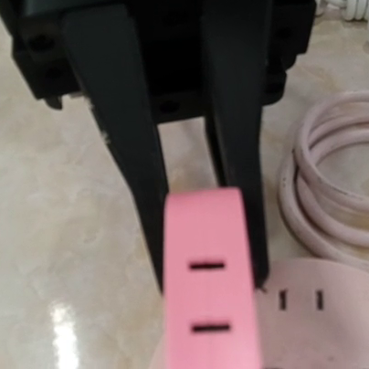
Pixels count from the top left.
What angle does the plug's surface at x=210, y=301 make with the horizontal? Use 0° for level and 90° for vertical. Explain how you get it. Normal (right, down, forward): [-0.13, -0.62, -0.77]
Up: [-0.17, -0.65, -0.74]
Result: 3 degrees
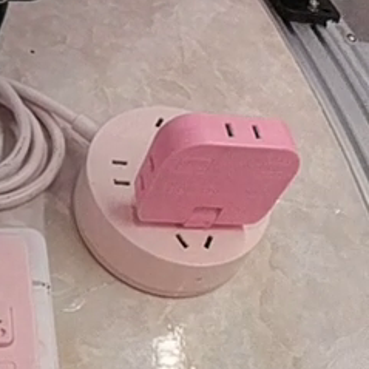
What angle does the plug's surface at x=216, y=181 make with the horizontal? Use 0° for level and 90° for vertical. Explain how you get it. Normal (right, down, forward): [0.18, 0.80, -0.58]
Up: [0.34, -0.63, -0.70]
Result: 88 degrees
